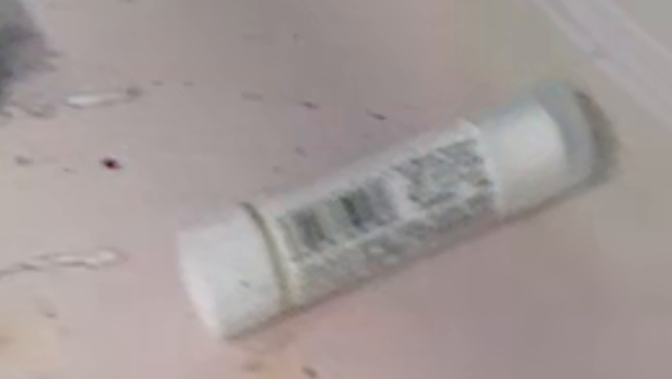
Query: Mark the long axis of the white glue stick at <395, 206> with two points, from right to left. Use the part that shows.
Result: <595, 122> and <187, 292>
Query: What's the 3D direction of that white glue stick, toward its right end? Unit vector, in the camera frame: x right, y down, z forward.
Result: (0.89, -0.35, 0.29)
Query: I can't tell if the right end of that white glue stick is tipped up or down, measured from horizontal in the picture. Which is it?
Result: Up.
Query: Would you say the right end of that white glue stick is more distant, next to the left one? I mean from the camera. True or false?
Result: True.
